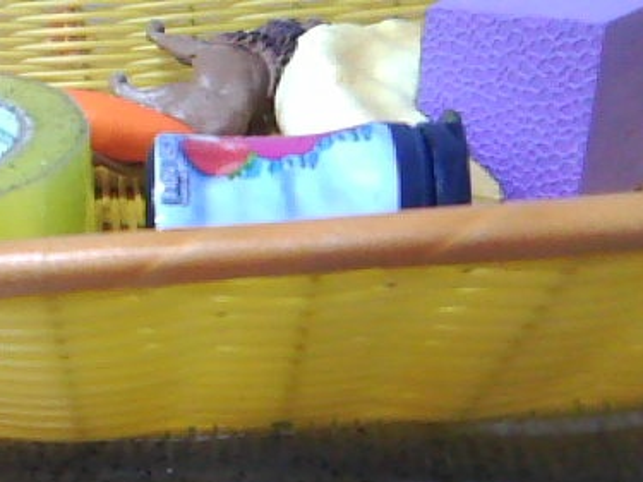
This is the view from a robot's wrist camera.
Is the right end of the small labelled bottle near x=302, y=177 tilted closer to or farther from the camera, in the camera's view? farther
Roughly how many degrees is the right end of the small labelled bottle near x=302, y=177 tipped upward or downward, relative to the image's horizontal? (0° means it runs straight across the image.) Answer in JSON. {"direction": "up", "degrees": 5}
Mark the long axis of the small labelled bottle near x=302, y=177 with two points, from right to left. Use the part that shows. x=471, y=162 and x=145, y=190
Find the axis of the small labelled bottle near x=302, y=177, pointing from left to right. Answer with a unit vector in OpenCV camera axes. (0.98, -0.06, 0.20)
